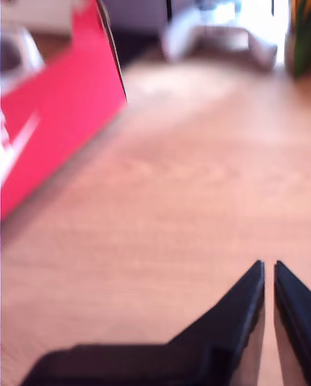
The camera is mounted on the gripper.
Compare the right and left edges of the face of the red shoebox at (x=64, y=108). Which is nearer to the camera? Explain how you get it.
Normal (right, down, forward): x=0.87, y=0.20, z=-0.44
Result: the left edge
